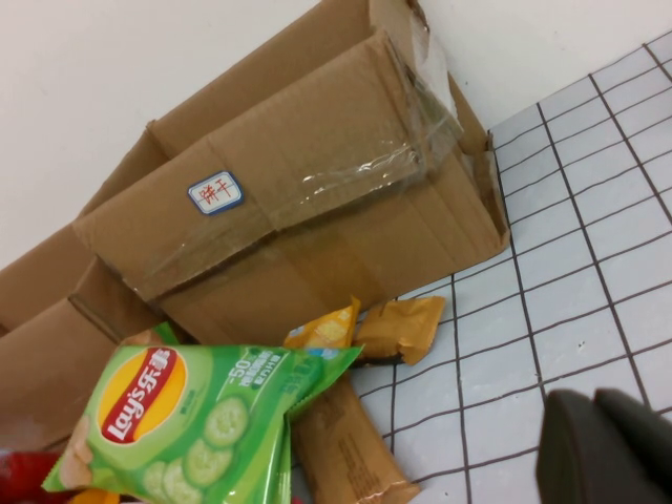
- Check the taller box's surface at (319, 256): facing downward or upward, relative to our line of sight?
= downward
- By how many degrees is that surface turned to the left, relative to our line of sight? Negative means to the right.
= 3
